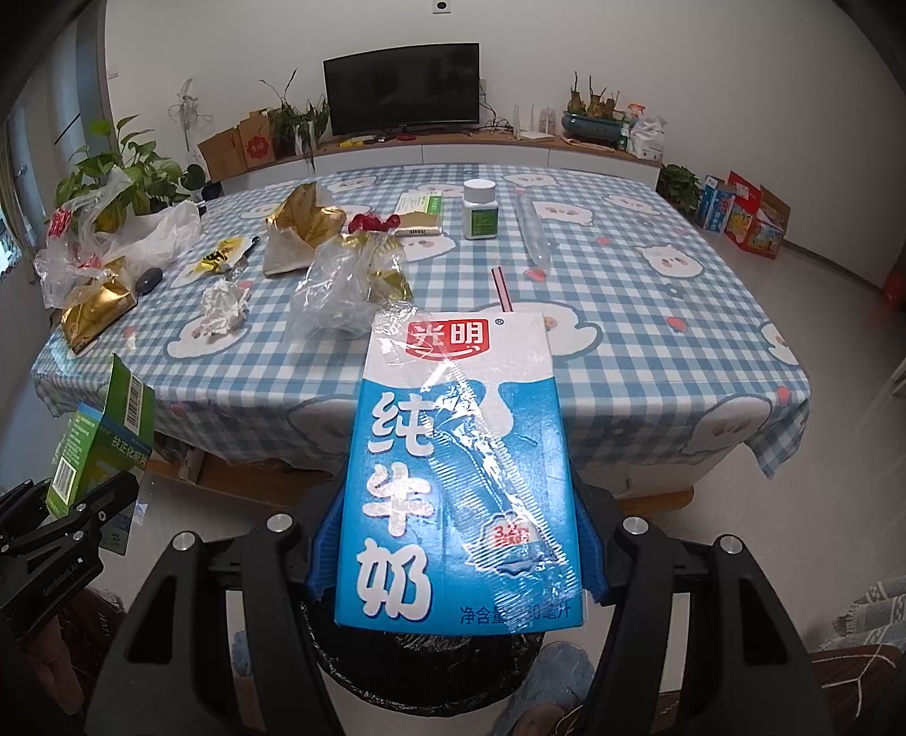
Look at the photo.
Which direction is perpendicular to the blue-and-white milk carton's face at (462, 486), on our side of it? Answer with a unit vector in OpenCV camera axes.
(-0.03, -0.63, -0.78)
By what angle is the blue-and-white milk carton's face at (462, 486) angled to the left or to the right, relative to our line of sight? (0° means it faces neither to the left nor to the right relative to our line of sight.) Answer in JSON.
{"direction": "left", "degrees": 1}
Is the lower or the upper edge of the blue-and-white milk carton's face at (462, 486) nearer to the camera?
Lower
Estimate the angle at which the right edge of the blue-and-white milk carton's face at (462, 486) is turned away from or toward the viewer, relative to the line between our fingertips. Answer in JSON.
{"direction": "toward", "degrees": 1}
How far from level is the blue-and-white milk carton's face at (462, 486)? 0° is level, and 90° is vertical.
2°
